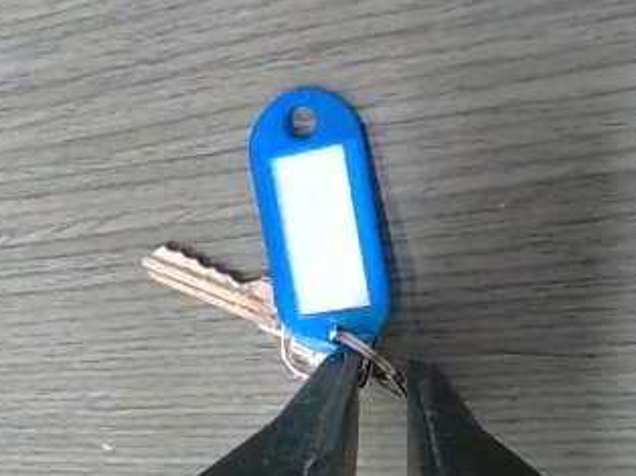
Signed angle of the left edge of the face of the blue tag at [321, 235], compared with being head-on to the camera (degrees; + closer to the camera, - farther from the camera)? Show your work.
Normal (right, down, forward): [-0.32, 0.10, -0.94]
Result: -19
